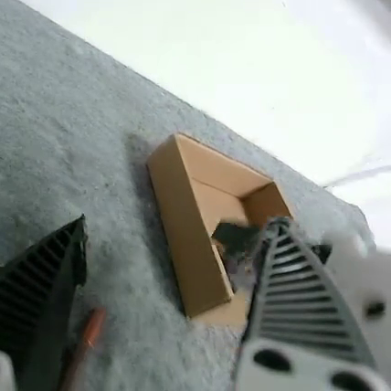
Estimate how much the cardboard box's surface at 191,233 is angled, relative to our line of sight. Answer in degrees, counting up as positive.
14
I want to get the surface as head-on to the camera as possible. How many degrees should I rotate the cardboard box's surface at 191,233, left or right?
turn it right by 43 deg
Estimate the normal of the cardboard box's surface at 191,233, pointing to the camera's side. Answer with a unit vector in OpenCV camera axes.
[-0.67, -0.24, -0.70]
